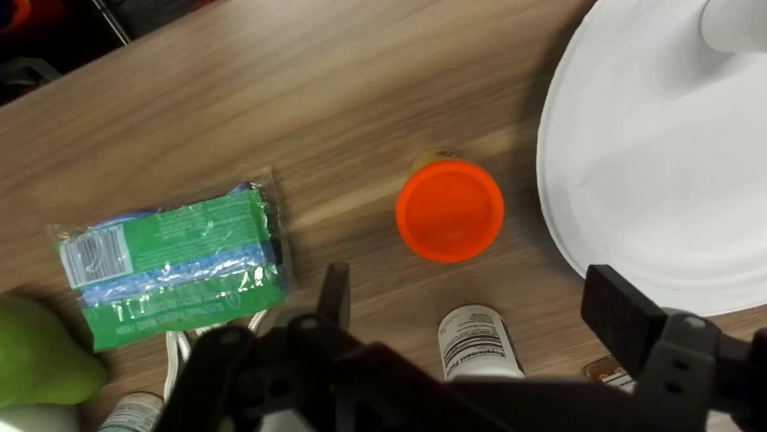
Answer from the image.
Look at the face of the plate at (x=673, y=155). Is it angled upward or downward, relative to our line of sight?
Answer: downward
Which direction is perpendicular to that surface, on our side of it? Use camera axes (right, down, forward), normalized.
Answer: (-0.01, 0.38, -0.93)
